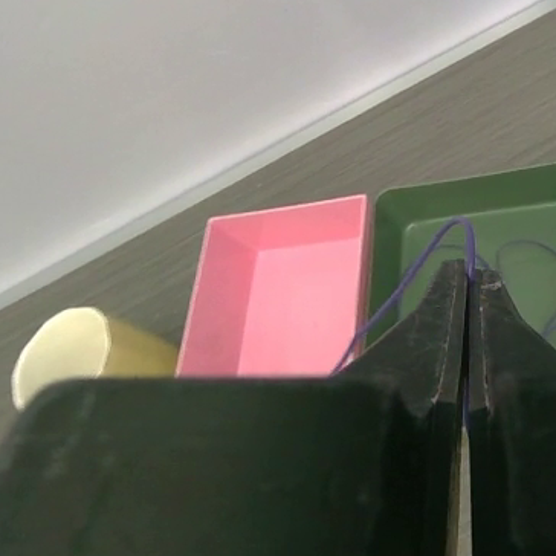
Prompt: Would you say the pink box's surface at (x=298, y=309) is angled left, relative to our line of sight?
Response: Yes.

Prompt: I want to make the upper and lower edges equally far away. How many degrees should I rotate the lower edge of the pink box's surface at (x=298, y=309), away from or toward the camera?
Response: Turn it away from the camera by 21°.

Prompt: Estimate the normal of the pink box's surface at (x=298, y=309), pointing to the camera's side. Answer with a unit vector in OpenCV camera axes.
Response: x=-0.53, y=-0.35, z=-0.77

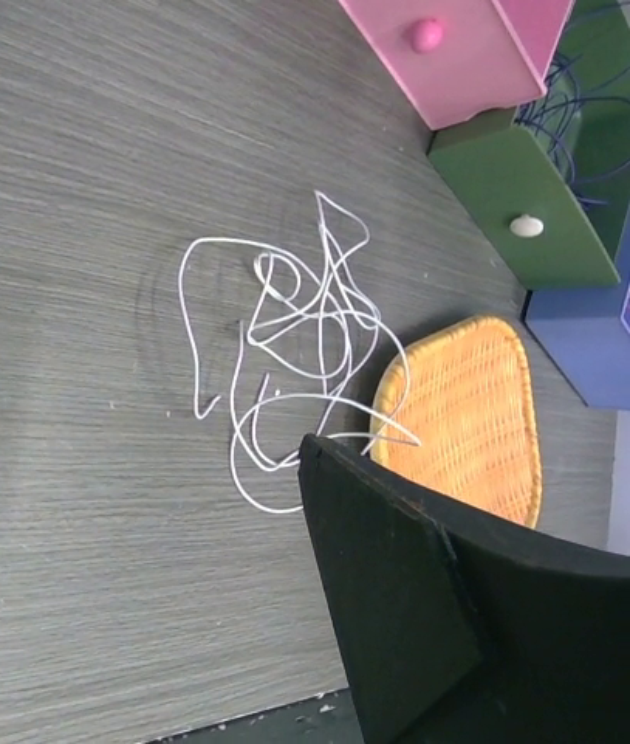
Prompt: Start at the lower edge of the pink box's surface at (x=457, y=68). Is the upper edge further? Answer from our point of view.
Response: No.

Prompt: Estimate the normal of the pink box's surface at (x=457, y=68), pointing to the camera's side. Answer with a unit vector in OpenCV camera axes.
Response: x=-0.35, y=0.87, z=-0.35

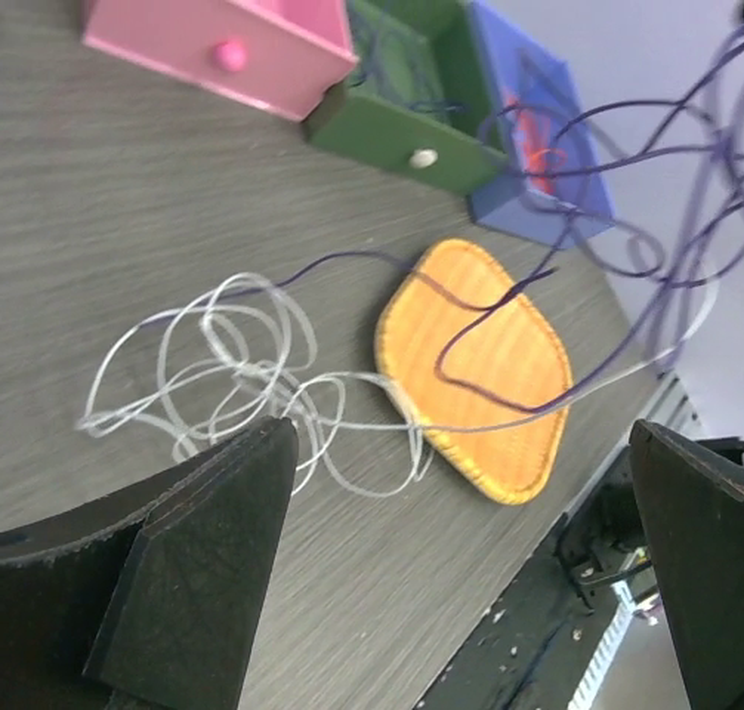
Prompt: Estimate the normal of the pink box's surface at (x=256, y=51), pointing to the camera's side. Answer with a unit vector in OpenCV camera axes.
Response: x=0.16, y=0.95, z=-0.26

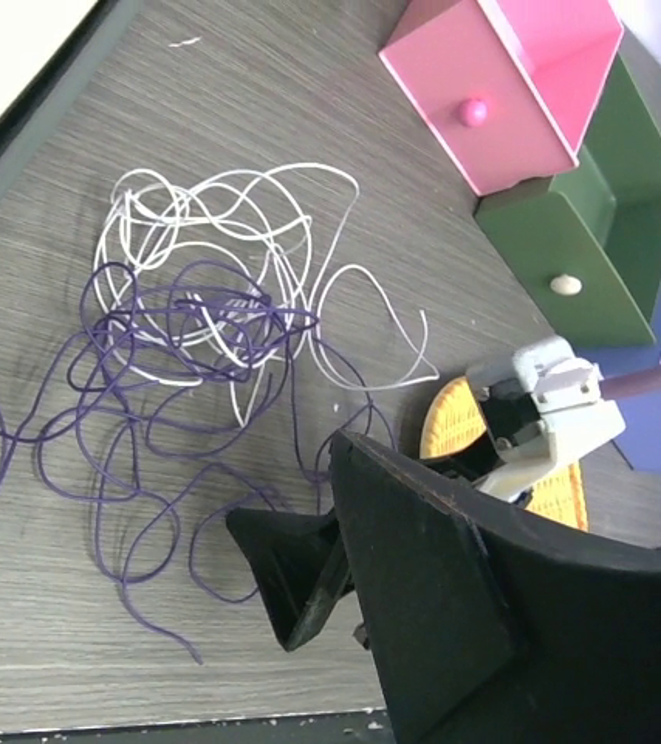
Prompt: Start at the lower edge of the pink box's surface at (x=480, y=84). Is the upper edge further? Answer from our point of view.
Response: No.

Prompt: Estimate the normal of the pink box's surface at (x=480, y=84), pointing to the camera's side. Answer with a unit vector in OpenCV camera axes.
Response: x=-0.40, y=0.80, z=-0.44

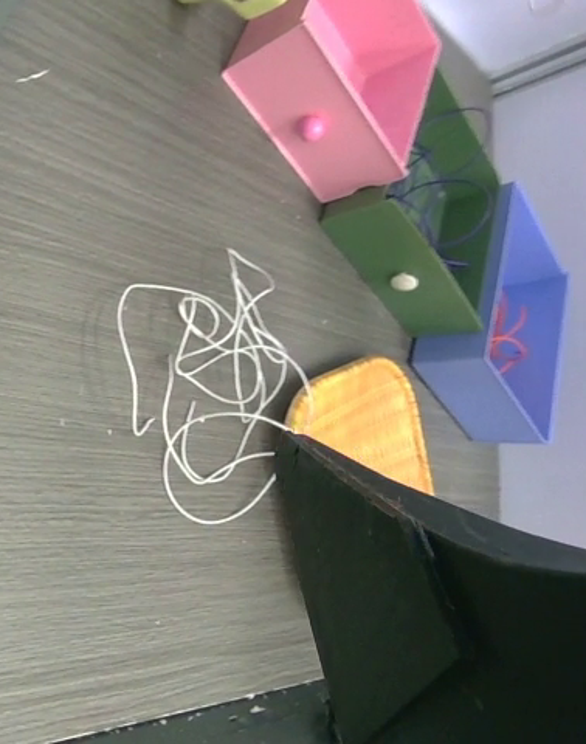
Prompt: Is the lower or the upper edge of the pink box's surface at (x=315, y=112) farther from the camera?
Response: Lower.

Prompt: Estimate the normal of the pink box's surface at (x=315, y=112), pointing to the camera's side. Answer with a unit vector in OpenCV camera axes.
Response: x=-0.28, y=0.84, z=-0.47

